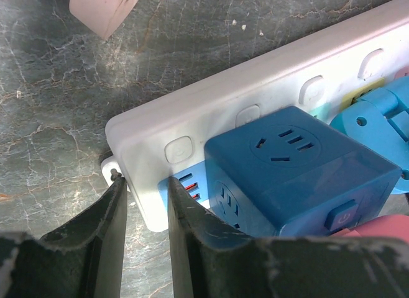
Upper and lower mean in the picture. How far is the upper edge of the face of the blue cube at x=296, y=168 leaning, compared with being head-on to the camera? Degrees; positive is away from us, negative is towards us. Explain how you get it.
Normal (right, down, forward): [-0.11, -0.71, -0.69]
Result: 42
